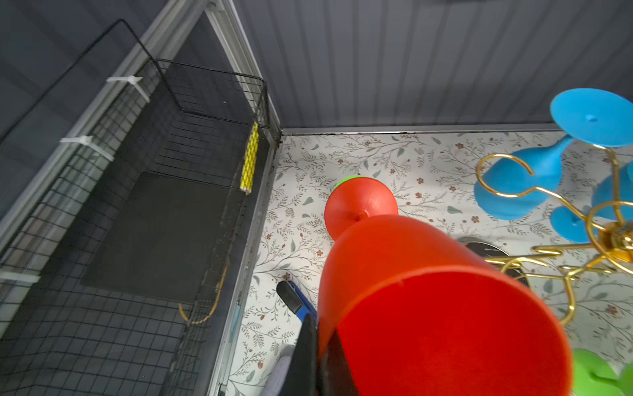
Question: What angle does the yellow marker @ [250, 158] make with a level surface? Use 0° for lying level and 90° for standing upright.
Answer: 2 deg.

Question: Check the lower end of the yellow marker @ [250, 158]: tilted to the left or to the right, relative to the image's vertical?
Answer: To the left.

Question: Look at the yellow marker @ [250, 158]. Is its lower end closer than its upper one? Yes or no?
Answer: Yes.

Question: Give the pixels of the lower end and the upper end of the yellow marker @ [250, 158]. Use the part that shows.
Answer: [244, 194] and [256, 122]

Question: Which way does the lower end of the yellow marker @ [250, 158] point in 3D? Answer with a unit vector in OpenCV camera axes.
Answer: (-0.03, 0.91, -0.42)

